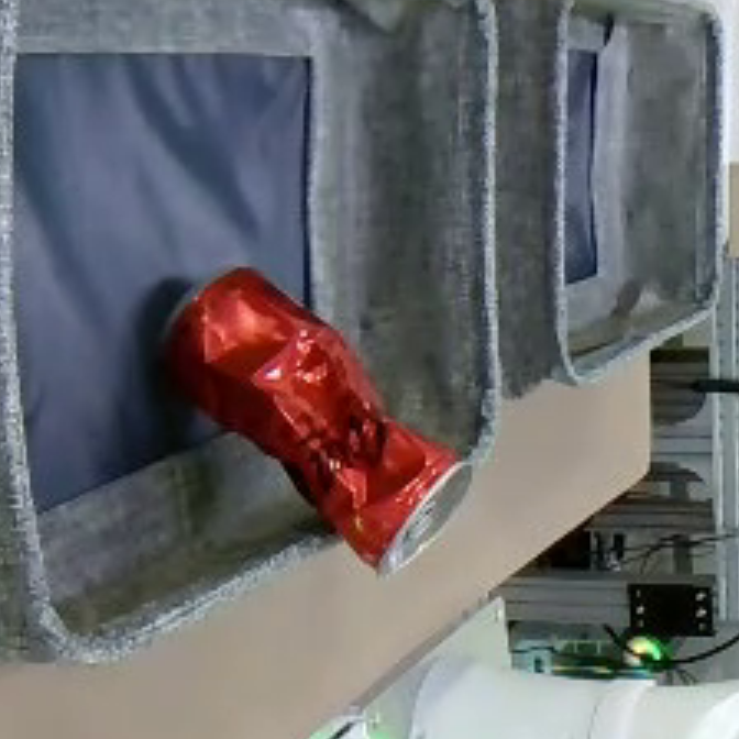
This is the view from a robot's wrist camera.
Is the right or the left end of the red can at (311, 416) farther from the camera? Left
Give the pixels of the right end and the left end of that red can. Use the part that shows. (438, 531) and (188, 300)
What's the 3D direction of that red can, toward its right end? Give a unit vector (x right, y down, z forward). x=0.71, y=0.63, z=-0.30
